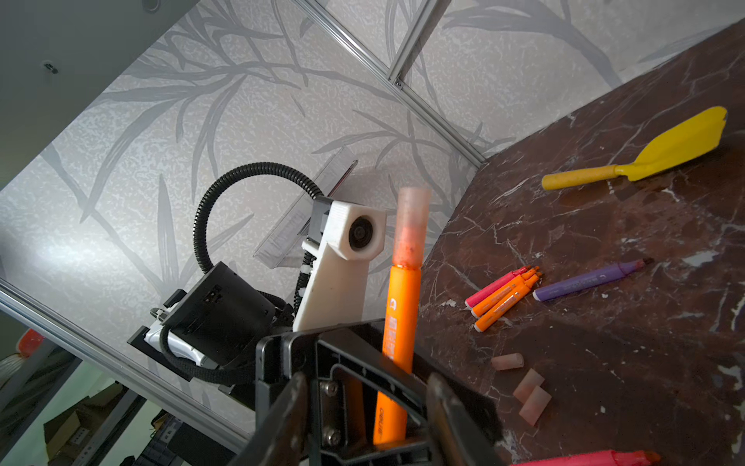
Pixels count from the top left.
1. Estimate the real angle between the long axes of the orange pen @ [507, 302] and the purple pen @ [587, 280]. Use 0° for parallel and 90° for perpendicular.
30 deg
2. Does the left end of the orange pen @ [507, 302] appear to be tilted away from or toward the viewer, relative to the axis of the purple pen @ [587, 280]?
Toward
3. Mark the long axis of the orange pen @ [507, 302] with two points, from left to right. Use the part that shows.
[476, 329] and [541, 273]
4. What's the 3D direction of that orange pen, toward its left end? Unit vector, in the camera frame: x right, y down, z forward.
x=-0.63, y=0.72, z=0.29
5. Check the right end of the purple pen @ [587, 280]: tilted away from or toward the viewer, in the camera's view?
Toward
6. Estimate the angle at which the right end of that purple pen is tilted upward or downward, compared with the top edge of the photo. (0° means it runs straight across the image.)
Up by 17 deg
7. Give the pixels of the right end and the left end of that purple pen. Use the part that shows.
[653, 260] and [534, 297]
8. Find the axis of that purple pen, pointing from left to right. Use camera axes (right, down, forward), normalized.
x=0.52, y=-0.46, z=-0.72
